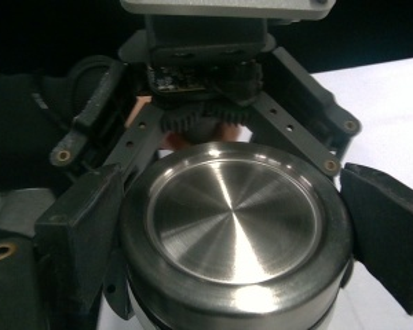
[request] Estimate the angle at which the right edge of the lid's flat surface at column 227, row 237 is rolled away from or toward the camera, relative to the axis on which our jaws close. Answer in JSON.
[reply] {"direction": "none", "degrees": 0}
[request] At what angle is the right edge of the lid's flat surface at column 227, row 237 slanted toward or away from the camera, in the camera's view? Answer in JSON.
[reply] {"direction": "away", "degrees": 4}
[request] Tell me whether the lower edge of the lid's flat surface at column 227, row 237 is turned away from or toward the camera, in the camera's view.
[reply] Toward.
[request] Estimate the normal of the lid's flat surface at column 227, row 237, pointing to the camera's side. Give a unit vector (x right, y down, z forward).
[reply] [0.01, -0.68, -0.73]
